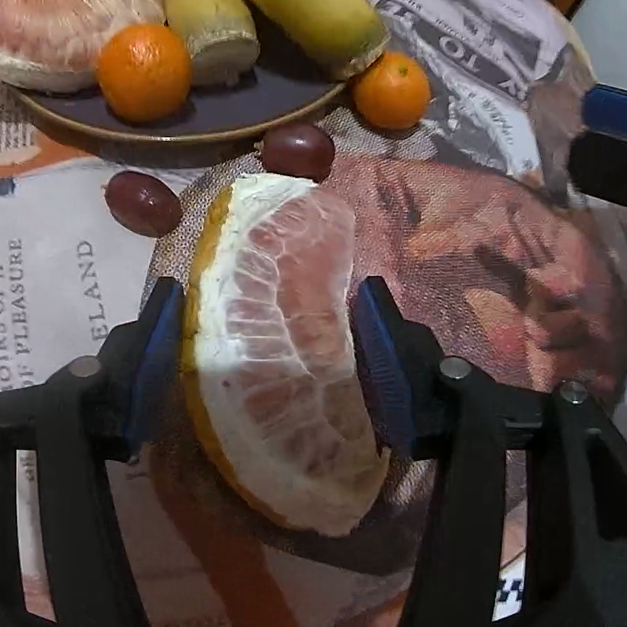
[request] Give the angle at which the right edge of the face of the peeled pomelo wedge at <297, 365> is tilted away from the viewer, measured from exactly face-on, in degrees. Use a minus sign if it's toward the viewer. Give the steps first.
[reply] Normal (right, down, forward): (0.51, -0.31, -0.80)
Result: 29
